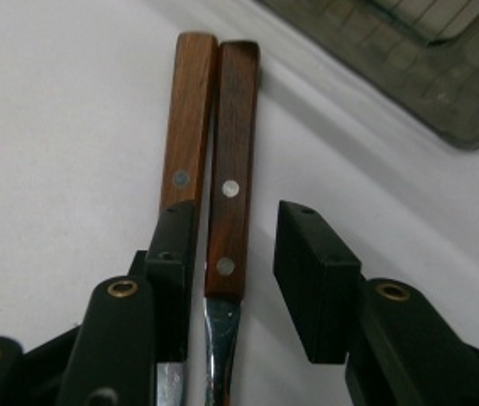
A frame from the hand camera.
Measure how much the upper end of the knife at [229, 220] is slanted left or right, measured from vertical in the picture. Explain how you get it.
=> Ends: upper [240, 41]; lower [217, 405]
Result: 4° right
